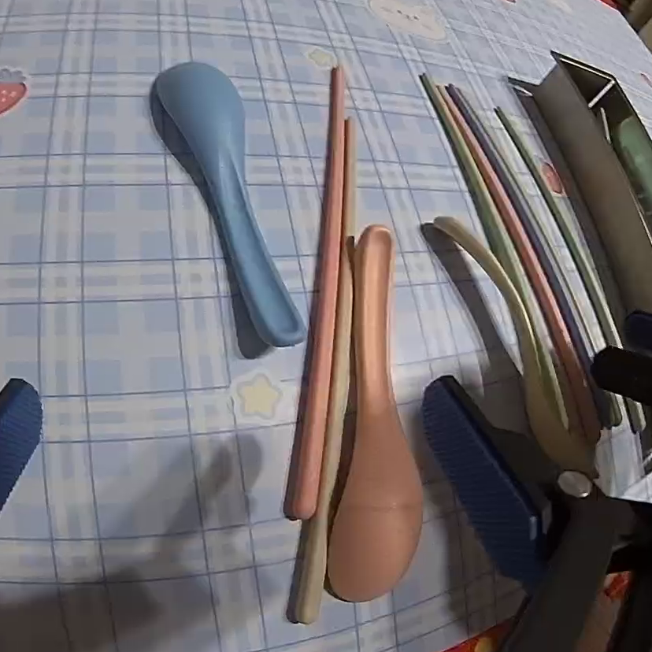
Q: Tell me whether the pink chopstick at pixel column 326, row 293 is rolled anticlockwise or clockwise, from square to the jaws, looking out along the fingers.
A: clockwise
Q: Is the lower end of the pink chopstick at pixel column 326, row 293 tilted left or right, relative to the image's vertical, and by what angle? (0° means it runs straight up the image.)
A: 5 degrees left
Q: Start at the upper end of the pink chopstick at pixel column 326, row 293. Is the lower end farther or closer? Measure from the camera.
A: closer
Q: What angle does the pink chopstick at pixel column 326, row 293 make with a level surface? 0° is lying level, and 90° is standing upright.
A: 0 degrees
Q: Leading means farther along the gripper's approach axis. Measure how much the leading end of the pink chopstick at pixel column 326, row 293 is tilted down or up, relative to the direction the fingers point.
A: 46 degrees up
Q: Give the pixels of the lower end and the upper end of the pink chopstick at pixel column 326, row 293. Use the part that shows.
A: column 299, row 519 and column 338, row 65
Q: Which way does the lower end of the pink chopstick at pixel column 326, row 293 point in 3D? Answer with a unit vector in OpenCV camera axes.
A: [-0.08, 0.93, -0.36]
